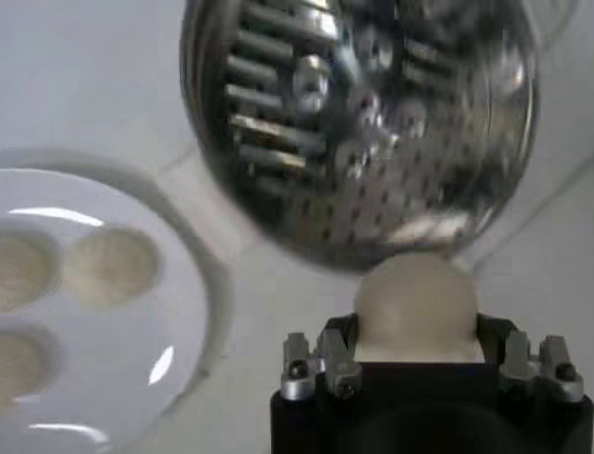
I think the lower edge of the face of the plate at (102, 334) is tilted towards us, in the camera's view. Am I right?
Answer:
No
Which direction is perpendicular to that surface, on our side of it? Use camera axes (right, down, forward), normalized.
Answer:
(0.12, 0.17, -0.98)
